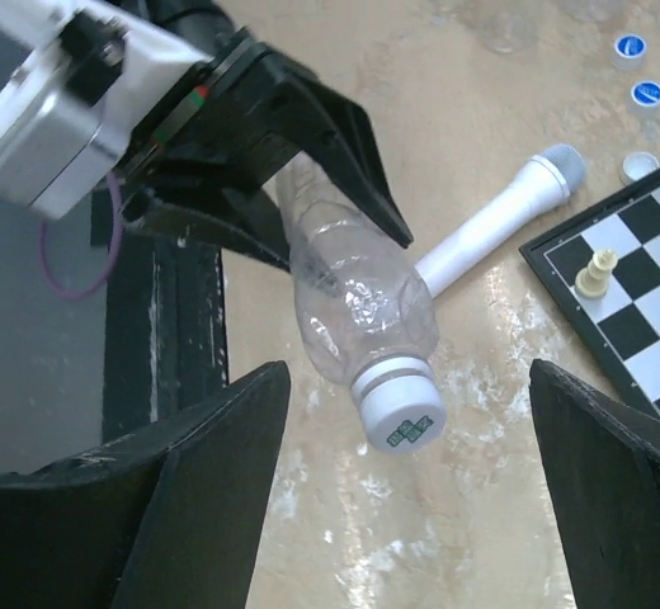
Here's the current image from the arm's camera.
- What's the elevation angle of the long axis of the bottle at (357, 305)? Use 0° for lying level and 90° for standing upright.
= 17°
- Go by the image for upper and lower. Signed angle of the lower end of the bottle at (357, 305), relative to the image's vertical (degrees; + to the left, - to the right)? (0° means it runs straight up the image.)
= -23
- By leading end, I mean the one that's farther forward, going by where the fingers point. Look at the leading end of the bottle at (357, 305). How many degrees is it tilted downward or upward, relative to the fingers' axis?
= 1° up
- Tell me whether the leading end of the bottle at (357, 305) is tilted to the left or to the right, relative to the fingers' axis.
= Left
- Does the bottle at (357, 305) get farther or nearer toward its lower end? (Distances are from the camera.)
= Nearer
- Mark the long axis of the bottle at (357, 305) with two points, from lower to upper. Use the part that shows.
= (417, 449) and (295, 156)
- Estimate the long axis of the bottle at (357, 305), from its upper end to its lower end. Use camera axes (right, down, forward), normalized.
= (0.26, 0.72, -0.64)
